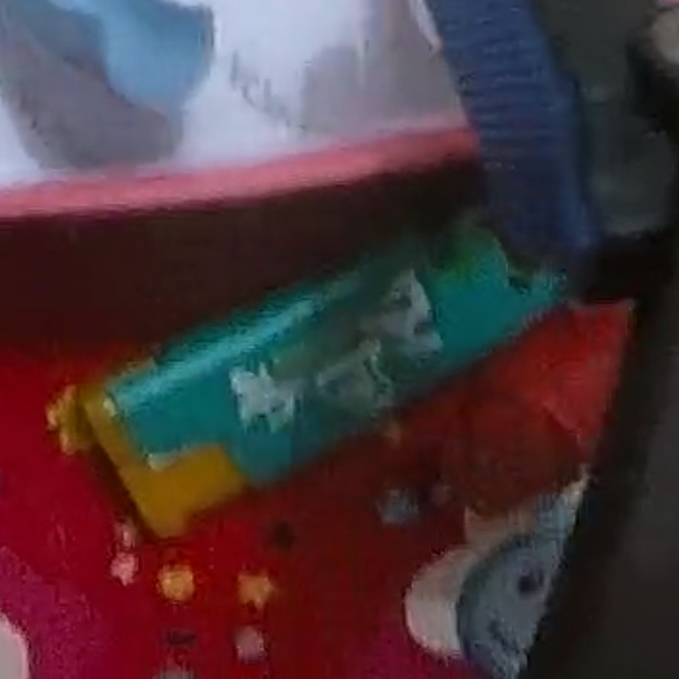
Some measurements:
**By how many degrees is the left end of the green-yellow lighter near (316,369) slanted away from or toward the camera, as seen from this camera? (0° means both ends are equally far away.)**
Toward by 8°

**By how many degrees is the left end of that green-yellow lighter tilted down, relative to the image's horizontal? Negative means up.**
27

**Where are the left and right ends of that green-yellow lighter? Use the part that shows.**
(87,472) and (535,245)

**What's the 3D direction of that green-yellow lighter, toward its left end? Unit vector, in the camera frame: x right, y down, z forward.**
(-0.86, 0.48, -0.16)

